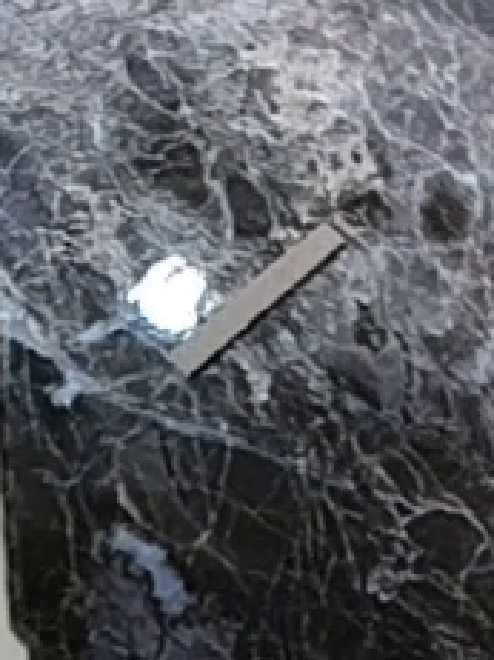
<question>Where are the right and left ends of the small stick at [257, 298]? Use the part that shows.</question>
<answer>[336, 229] and [178, 367]</answer>
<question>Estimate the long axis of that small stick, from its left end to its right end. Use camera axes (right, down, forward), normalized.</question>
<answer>[0.75, -0.66, -0.02]</answer>
